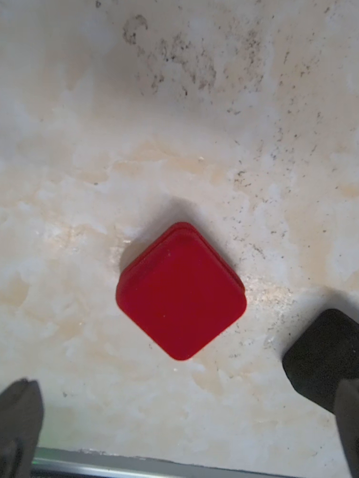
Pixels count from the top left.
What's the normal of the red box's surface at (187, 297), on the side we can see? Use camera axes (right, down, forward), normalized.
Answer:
[0.13, 0.38, -0.91]
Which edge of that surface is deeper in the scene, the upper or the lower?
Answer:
lower
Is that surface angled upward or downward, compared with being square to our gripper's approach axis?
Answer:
up
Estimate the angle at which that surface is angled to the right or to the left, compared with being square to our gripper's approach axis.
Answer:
right by 7 degrees
